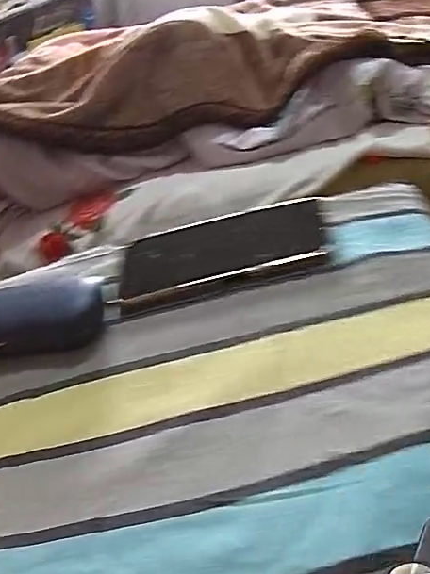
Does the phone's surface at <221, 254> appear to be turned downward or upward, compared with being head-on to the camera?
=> up
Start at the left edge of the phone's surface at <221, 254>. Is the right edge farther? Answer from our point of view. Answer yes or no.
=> no
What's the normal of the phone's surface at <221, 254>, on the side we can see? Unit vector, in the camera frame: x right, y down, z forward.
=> (-0.28, -0.76, -0.59)
